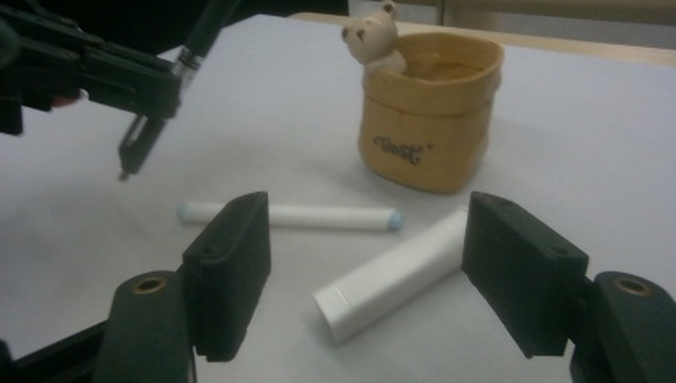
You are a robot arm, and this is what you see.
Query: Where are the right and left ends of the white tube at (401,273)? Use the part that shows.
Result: (477,222) and (326,323)
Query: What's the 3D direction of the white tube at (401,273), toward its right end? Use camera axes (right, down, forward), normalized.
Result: x=0.85, y=-0.48, z=0.24
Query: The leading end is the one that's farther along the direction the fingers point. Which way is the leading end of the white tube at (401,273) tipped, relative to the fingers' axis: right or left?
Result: Right.
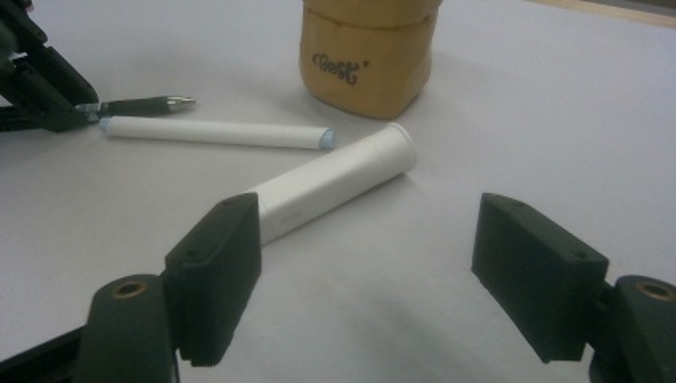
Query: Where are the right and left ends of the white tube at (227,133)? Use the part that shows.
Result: (334,139) and (99,126)
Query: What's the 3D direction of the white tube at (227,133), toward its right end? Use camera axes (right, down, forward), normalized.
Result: x=0.99, y=0.08, z=-0.13
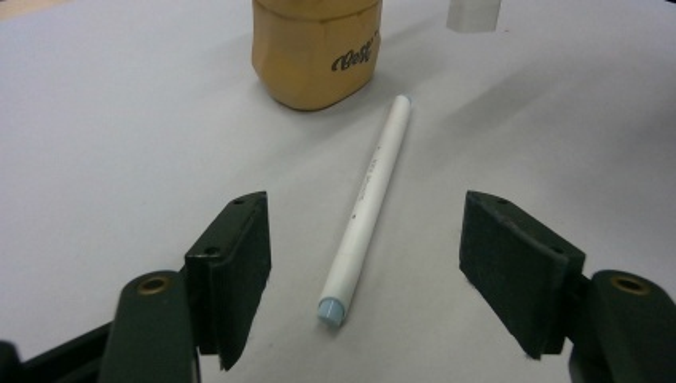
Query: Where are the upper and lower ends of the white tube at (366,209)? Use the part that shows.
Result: (405,96) and (327,323)
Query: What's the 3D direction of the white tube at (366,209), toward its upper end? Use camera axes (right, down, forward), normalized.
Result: x=0.32, y=-0.76, z=0.57
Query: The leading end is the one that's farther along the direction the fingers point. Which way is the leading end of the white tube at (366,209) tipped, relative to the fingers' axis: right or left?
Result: Right.
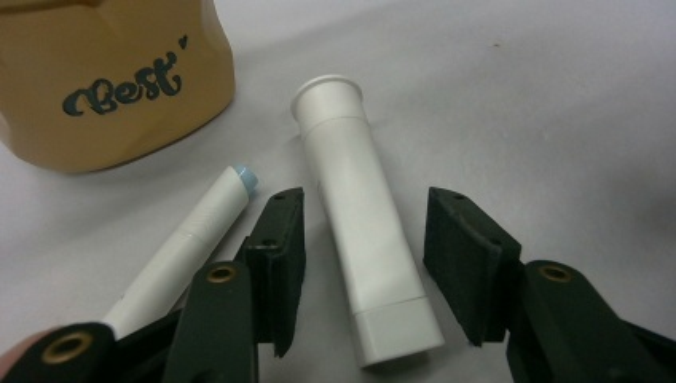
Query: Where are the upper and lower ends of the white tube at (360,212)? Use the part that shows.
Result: (317,78) and (407,354)
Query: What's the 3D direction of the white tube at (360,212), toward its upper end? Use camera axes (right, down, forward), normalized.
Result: x=-0.26, y=-0.85, z=0.45
